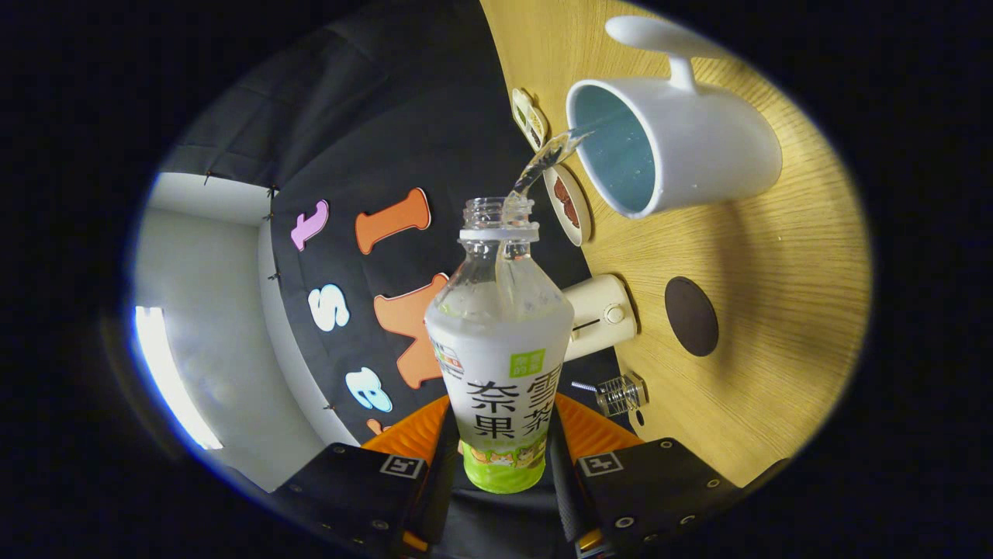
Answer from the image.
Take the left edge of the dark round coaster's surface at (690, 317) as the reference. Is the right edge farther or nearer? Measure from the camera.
Nearer
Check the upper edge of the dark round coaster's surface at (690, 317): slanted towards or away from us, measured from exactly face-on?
Towards us
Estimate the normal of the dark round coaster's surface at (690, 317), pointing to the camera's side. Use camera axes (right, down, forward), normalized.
x=-0.93, y=0.37, z=0.04
